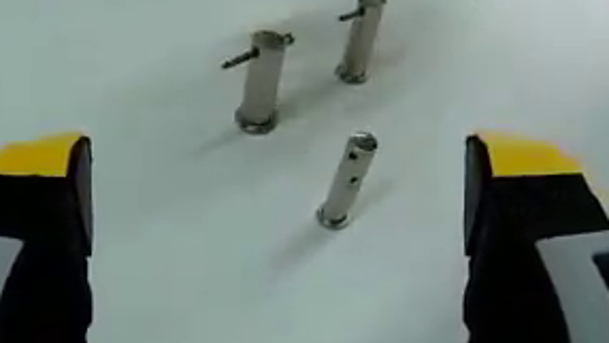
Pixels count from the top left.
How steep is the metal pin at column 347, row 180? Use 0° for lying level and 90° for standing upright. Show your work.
Ends: upper column 366, row 132; lower column 327, row 227
Axis, lower to upper (right, down, forward): (0.18, -0.63, -0.76)
Up: (0.17, -0.62, -0.77)
Result: 89°.
